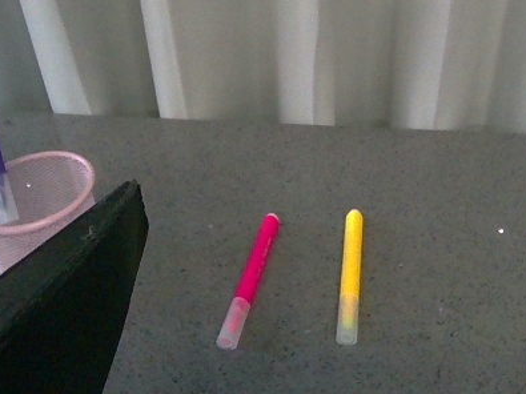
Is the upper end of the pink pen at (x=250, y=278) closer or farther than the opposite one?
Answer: farther
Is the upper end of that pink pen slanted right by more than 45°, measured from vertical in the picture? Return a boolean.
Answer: false
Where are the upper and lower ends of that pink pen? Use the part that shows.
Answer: (x=274, y=214) and (x=224, y=349)
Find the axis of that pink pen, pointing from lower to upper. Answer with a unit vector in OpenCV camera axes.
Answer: [0.26, -0.65, 0.72]
